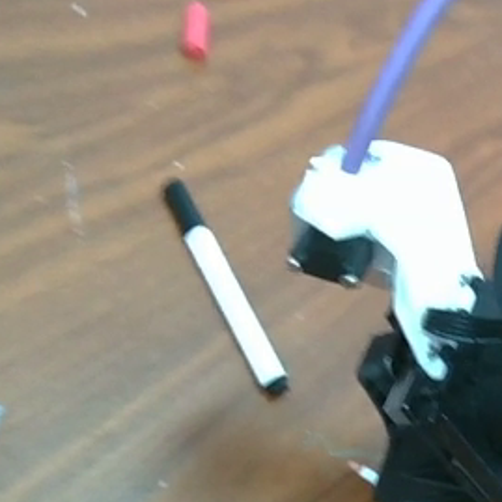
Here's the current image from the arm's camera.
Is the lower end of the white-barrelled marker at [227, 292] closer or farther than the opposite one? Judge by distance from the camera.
closer
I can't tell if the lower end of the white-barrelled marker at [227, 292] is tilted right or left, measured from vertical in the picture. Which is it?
right
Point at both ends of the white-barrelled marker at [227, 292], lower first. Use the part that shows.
[281, 393] and [168, 180]
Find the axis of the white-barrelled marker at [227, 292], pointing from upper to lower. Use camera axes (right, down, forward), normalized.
(0.40, 0.81, -0.42)
